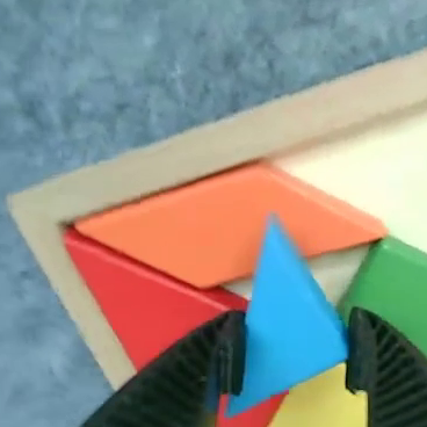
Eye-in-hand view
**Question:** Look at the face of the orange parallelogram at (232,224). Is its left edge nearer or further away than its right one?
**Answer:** further away

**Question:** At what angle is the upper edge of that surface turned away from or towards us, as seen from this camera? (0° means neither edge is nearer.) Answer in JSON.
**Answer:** {"direction": "towards", "degrees": 23}

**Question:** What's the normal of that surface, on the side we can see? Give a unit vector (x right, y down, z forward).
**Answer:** (-0.21, 0.37, -0.90)

